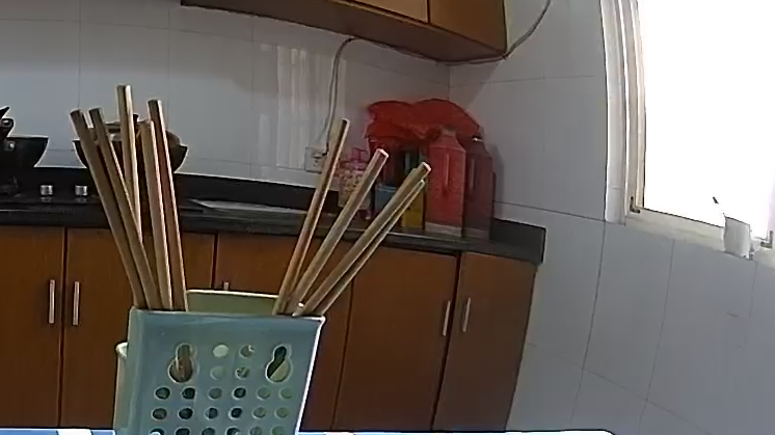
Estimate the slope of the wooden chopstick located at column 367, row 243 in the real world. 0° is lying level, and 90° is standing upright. 58 deg
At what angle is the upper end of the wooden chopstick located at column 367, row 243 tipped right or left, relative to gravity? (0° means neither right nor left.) 31 deg right
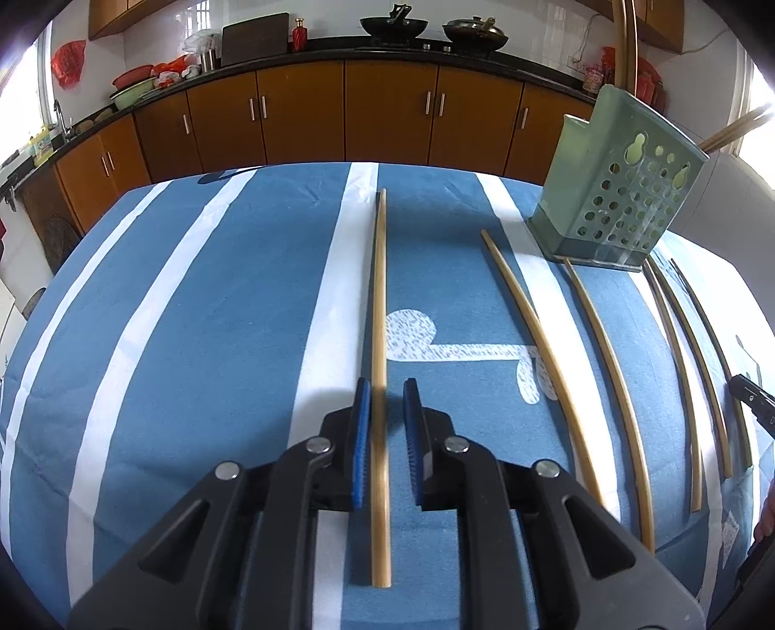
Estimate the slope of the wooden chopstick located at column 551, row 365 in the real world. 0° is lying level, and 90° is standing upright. 0 deg
